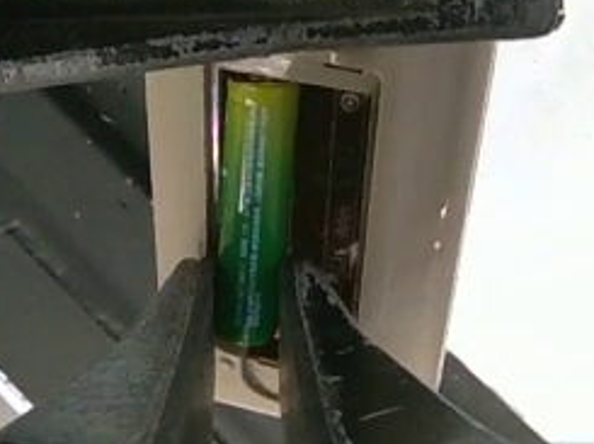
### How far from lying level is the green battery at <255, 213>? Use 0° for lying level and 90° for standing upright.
9°

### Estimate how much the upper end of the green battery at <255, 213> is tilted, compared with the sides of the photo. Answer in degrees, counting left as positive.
-5

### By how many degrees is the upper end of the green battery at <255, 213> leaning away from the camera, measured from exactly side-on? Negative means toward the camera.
-27

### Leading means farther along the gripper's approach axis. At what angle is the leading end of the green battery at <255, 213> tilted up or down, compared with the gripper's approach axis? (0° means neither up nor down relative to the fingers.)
63° up

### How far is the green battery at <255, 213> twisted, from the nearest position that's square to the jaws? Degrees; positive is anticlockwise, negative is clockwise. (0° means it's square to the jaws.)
-6

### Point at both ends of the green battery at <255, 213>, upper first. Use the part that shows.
<267, 80> and <242, 348>

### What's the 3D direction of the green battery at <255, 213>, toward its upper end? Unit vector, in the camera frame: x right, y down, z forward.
x=0.10, y=-0.89, z=-0.45

